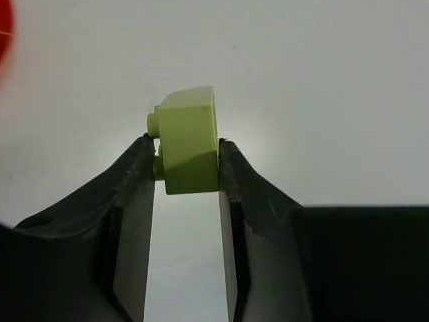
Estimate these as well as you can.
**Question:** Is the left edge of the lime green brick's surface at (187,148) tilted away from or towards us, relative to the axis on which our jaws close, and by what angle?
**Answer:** 5 deg away.

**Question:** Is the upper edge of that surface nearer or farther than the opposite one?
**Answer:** Nearer.

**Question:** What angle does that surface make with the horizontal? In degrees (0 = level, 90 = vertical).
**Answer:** 36 deg.

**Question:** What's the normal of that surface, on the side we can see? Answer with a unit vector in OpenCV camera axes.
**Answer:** (-0.06, 0.33, -0.94)

